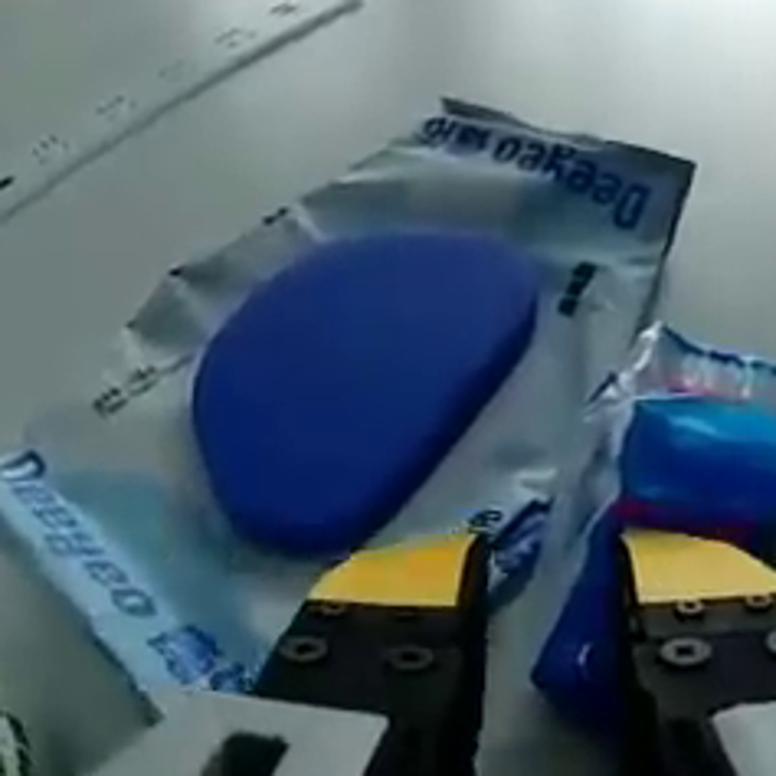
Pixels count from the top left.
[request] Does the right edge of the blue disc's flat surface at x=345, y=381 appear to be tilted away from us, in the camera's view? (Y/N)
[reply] N
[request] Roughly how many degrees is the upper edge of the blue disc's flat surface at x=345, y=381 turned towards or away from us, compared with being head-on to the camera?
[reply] Away by 37 degrees
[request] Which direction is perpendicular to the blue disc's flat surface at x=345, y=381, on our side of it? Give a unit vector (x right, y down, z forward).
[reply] [-0.12, -0.58, -0.81]
